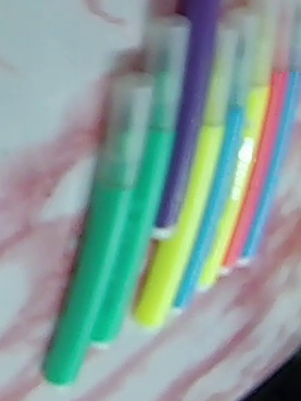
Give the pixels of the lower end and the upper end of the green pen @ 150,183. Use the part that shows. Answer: 103,344 and 175,16
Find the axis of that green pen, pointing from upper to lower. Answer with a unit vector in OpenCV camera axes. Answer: x=-0.13, y=0.88, z=0.45
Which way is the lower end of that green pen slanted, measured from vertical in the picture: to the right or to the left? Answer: Left
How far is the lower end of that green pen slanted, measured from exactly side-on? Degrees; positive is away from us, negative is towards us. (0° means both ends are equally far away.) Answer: 27
